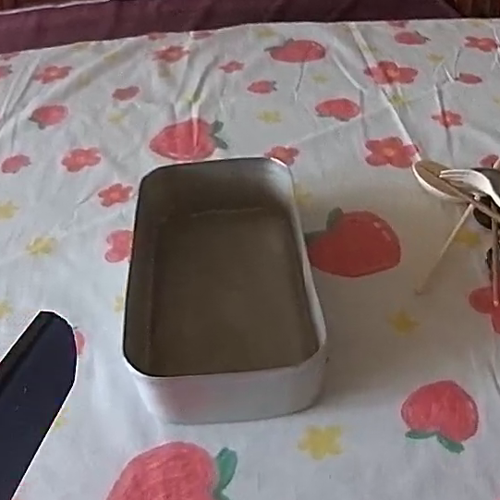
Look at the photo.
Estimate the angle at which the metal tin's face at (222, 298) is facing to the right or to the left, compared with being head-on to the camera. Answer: Left by 8°.
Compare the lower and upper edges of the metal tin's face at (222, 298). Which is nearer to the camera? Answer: Lower.
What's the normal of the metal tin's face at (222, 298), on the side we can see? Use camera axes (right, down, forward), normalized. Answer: [-0.07, -0.72, -0.69]
